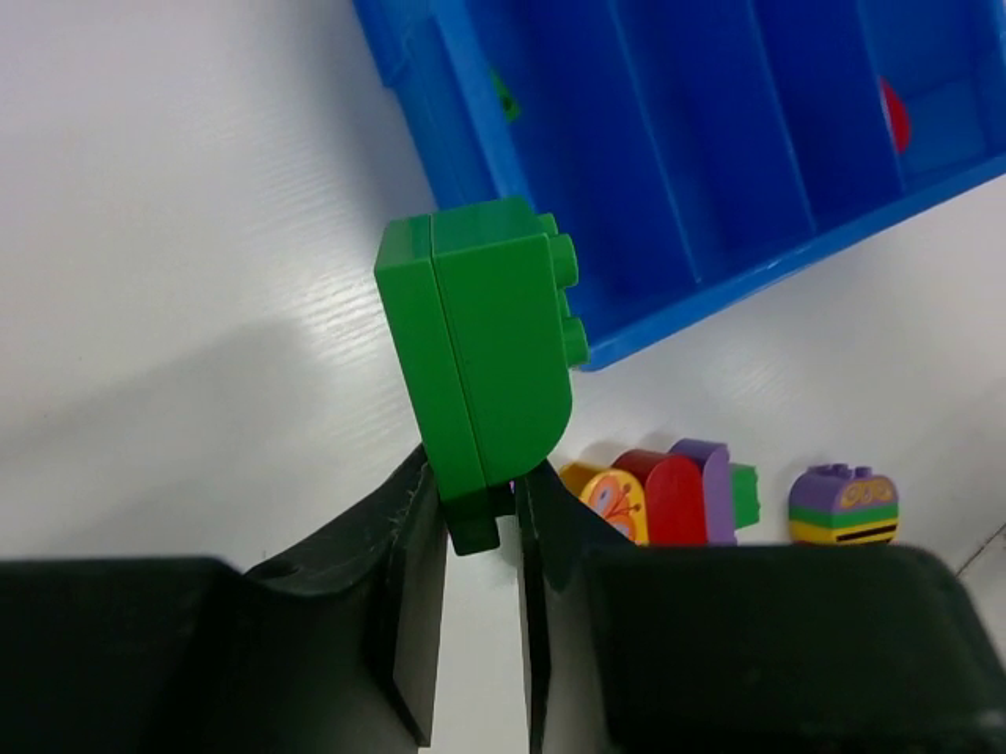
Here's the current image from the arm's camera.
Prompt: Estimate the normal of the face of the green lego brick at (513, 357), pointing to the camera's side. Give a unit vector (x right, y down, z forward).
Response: (0.10, 0.46, -0.88)

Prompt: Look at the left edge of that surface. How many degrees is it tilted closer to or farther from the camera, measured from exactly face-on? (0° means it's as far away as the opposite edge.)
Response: closer by 7 degrees

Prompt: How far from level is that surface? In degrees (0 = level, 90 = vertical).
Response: 33 degrees

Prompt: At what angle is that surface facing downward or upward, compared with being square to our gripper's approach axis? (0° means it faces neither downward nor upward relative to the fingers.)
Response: up by 22 degrees

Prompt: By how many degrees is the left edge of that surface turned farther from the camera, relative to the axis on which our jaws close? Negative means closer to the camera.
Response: -6

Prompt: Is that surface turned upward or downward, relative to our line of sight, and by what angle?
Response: down by 26 degrees

